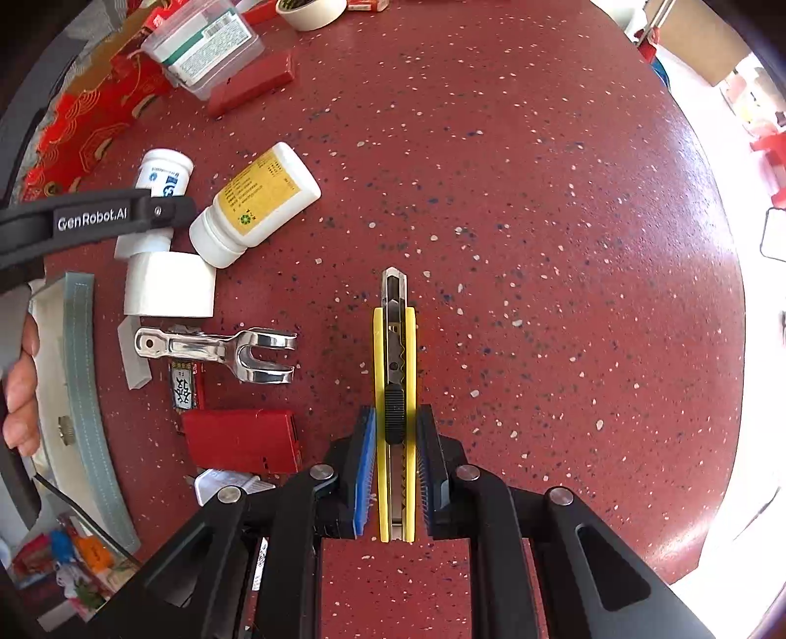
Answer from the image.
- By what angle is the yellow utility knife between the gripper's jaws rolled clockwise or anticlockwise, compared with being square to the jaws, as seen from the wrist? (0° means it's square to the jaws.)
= 1 deg anticlockwise
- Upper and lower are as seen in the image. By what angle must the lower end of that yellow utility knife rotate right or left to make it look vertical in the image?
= Turn it 1 deg left
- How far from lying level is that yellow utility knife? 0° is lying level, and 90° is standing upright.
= 1 deg
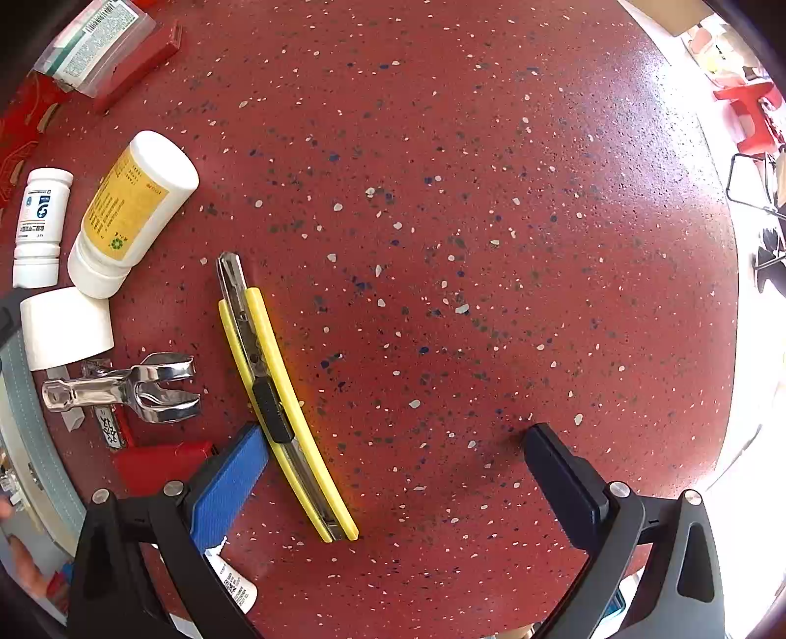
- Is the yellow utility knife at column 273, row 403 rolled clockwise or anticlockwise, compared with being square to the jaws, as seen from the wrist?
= Anticlockwise
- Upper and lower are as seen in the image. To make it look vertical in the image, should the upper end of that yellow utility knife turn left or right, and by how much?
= Turn it 22 deg right
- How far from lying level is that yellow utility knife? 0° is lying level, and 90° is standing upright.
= 0 deg
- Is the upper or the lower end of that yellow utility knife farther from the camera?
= Lower
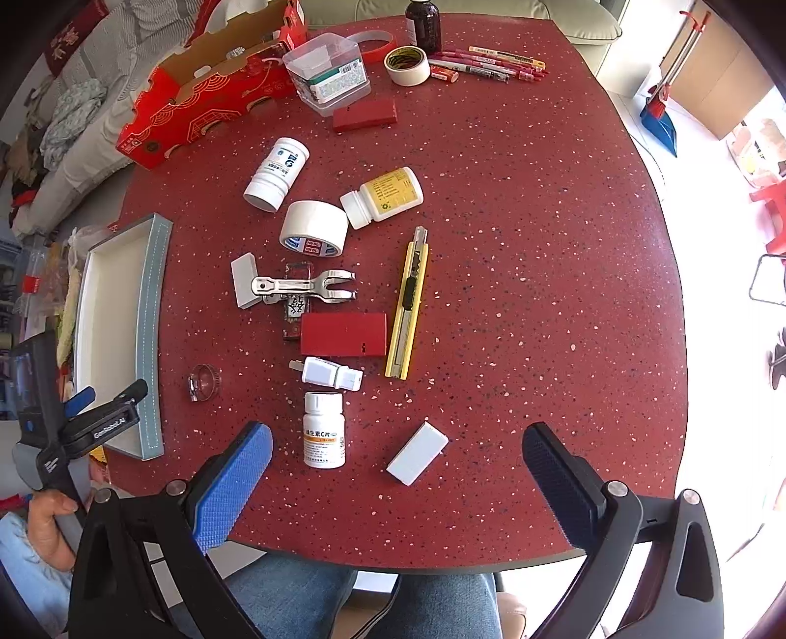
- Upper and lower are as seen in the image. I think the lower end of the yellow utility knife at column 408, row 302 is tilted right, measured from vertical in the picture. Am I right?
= Nope
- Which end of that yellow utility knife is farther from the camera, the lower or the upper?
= Upper
